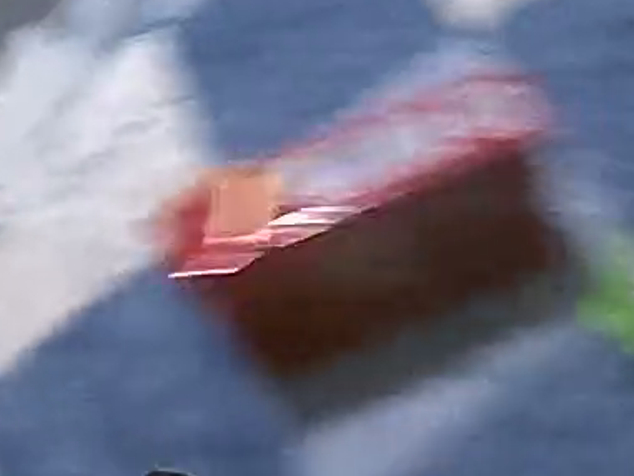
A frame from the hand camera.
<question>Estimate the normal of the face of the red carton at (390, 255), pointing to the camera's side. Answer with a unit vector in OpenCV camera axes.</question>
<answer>x=0.19, y=0.60, z=-0.77</answer>
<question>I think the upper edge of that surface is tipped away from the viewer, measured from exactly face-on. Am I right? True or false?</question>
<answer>False.</answer>
